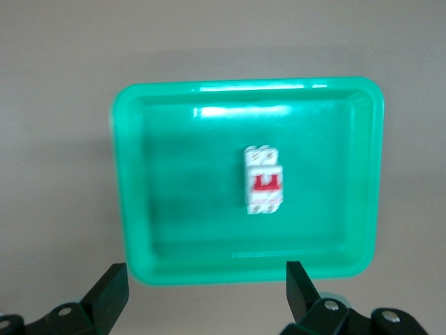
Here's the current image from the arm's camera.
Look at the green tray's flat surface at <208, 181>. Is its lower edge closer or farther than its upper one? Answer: farther
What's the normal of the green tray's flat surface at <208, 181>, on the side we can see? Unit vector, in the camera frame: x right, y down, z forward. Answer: x=0.01, y=0.17, z=-0.99
